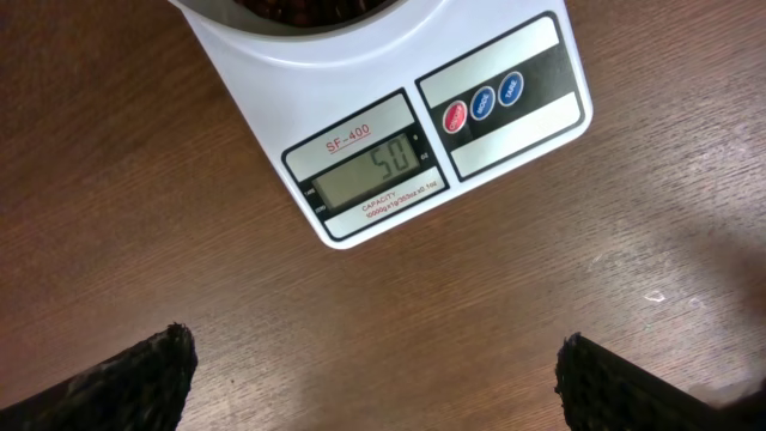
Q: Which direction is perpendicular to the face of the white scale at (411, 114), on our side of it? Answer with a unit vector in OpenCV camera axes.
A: x=0.03, y=0.37, z=-0.93
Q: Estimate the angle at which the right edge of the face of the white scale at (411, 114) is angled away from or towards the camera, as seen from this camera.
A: 6 degrees away
